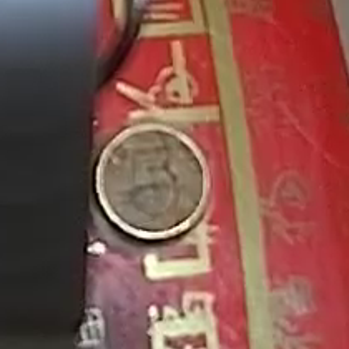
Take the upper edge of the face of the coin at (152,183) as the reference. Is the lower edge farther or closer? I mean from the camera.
closer
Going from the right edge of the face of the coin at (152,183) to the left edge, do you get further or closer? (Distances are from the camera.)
closer
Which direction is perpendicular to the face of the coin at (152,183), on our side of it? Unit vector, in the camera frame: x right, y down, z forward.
x=0.30, y=-0.28, z=-0.91
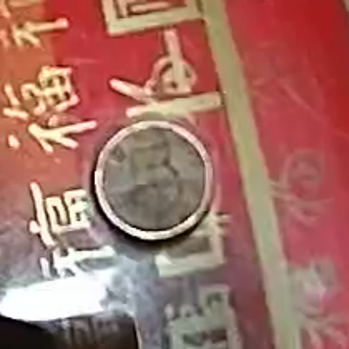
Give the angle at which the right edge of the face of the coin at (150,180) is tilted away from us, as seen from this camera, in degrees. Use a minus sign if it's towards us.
8
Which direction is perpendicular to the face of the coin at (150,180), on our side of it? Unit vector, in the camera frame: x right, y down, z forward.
x=0.15, y=-0.22, z=-0.96
